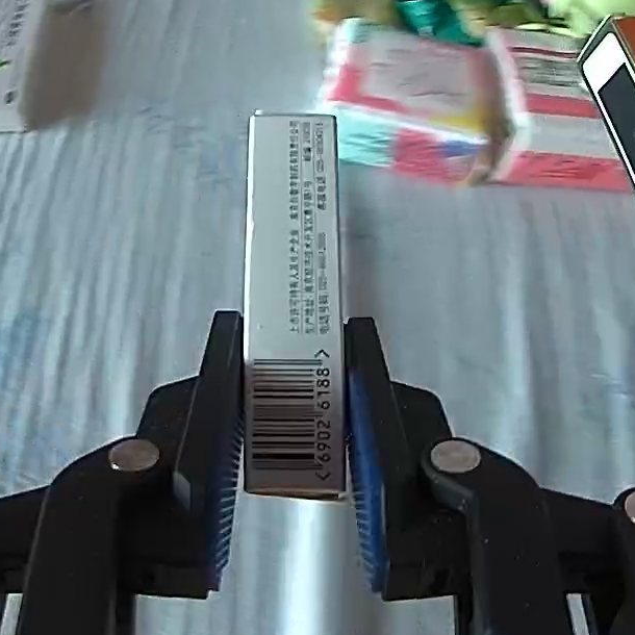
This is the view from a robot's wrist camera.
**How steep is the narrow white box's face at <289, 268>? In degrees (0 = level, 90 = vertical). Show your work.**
Normal (right, down, forward): [0.06, -0.26, -0.96]
Up: [0.07, -0.42, -0.91]
Result: 10°

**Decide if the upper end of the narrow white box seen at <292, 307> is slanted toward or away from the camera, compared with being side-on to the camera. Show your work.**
Ends: upper <292, 112>; lower <292, 502>
Axis, lower to upper (right, down, forward): [-0.01, -0.97, 0.24]
Result: away

